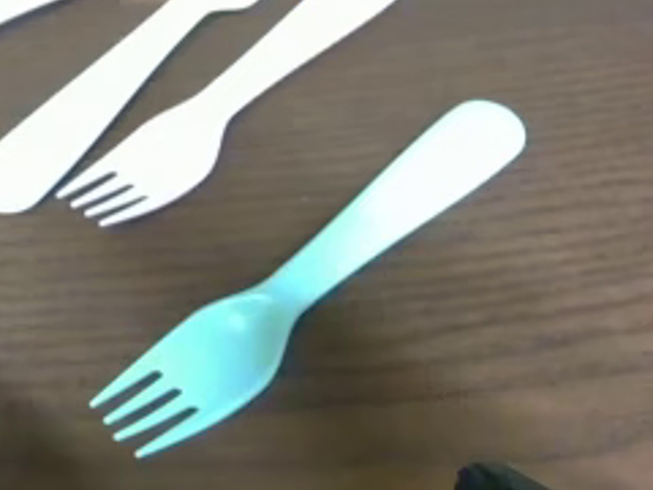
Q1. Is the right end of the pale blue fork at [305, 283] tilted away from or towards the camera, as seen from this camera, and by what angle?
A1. Away from the camera by 34°.

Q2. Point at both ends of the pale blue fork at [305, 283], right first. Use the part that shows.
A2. [509, 109] and [118, 441]

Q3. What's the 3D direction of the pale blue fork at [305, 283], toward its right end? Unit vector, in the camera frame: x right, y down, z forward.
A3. (0.63, -0.55, 0.55)

